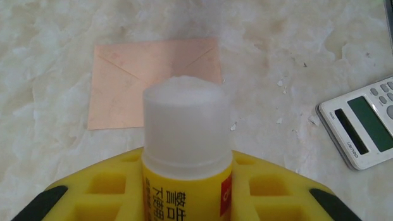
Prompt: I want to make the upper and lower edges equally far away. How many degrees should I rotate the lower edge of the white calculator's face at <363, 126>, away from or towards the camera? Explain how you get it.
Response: Normal (right, down, forward): x=0.00, y=-0.27, z=-0.96
Result: Turn it 16° away from the camera.

